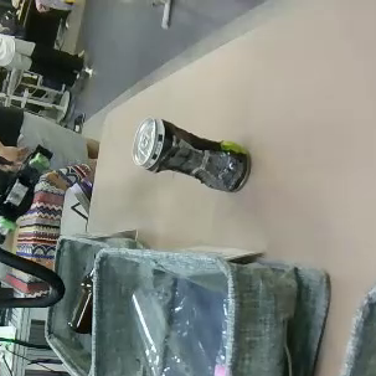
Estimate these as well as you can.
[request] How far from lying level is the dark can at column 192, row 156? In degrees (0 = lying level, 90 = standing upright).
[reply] 89°
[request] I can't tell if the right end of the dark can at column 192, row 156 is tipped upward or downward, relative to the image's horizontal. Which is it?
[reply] Downward
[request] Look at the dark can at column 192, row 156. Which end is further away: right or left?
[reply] The right end
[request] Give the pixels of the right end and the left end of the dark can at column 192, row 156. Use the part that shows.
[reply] column 249, row 174 and column 135, row 139
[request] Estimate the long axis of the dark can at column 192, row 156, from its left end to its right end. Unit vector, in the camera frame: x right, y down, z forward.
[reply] x=0.84, y=0.23, z=0.50
